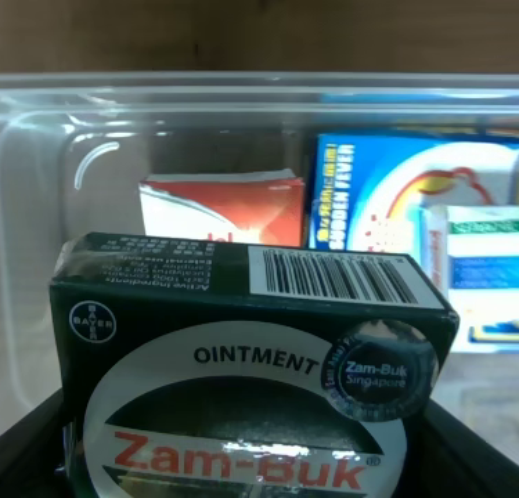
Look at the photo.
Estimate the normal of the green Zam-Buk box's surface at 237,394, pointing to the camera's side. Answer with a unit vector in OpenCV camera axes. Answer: (0.03, 0.33, -0.94)
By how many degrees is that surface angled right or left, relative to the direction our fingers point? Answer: left by 3 degrees
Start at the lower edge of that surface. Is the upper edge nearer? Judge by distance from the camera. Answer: yep
